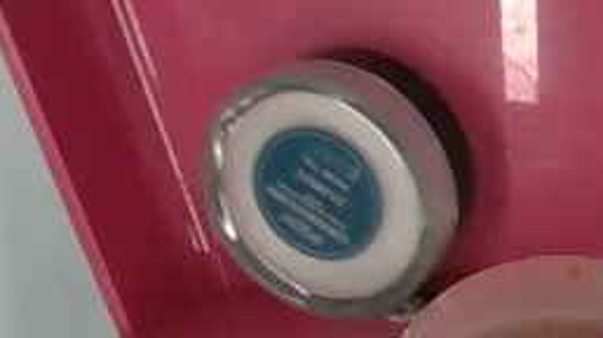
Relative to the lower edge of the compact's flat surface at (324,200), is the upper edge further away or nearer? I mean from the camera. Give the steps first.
Normal (right, down, forward): x=-0.51, y=0.34, z=-0.79
Result: Nearer.
